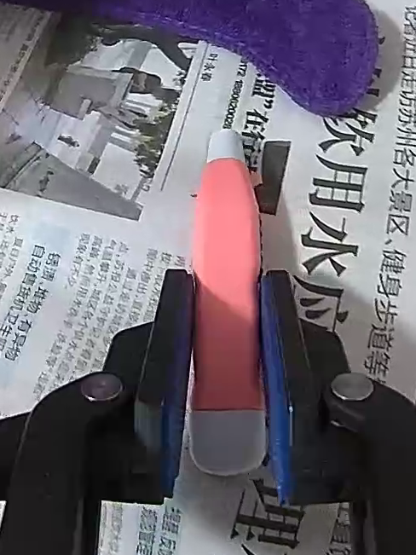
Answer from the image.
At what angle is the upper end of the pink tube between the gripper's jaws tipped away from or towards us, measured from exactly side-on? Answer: 20 degrees away
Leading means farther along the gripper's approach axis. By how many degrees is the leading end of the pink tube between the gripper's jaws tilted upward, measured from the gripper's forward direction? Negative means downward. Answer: 41
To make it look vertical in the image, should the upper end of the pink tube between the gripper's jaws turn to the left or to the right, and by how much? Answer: Turn it 1 degree right
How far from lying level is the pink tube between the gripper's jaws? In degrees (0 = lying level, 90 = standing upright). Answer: 5 degrees
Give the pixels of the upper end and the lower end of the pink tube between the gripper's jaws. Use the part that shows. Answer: [224, 130] and [228, 476]
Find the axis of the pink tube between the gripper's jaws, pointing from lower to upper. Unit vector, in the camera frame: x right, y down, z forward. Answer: [0.01, -0.94, 0.35]
